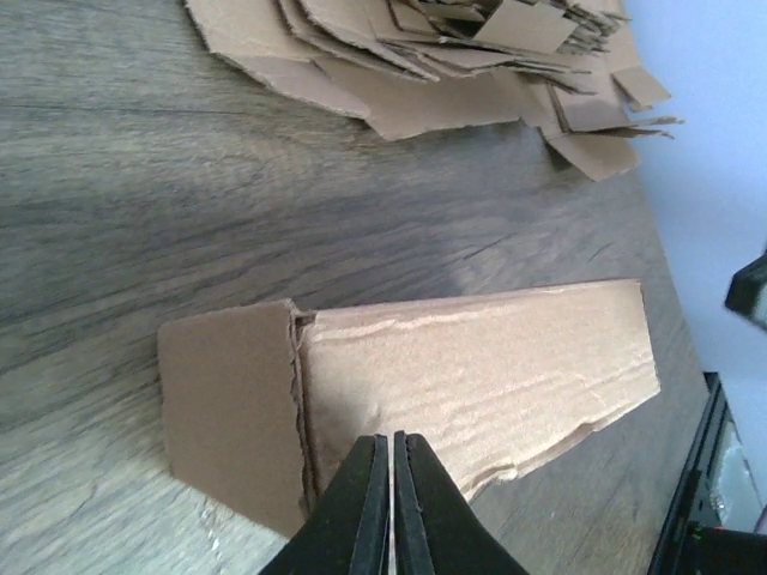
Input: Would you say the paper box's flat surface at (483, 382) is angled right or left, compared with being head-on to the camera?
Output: Right
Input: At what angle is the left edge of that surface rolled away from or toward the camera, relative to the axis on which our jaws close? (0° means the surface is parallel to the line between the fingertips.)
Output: 43° toward the camera
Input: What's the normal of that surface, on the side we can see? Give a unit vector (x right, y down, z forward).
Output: [0.66, -0.18, -0.73]
